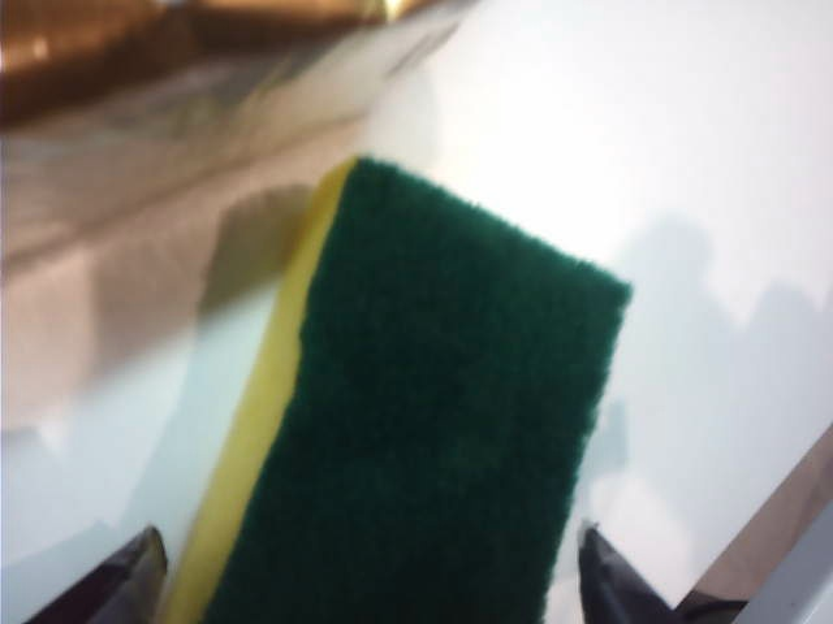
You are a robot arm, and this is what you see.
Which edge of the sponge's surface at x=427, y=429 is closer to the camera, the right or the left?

left

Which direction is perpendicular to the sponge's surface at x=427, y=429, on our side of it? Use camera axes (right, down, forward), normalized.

(0.43, 0.01, -0.90)

